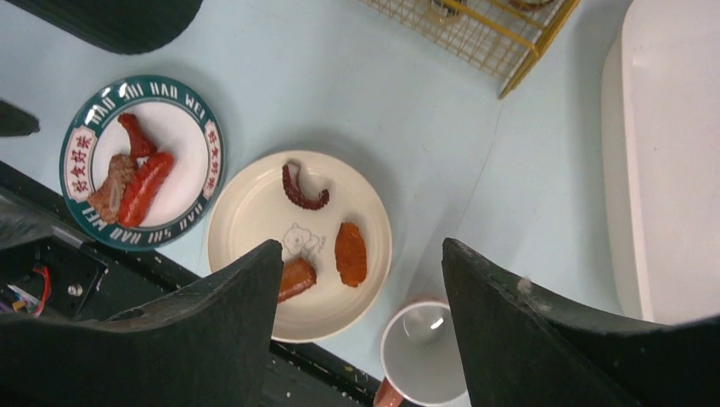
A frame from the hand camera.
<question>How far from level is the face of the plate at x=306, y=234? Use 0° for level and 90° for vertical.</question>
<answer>1 degree</answer>
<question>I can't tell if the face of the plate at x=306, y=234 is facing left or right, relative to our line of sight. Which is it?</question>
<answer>Left</answer>
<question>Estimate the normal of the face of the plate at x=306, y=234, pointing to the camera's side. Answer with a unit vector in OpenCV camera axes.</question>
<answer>[-0.12, -0.08, -0.99]</answer>
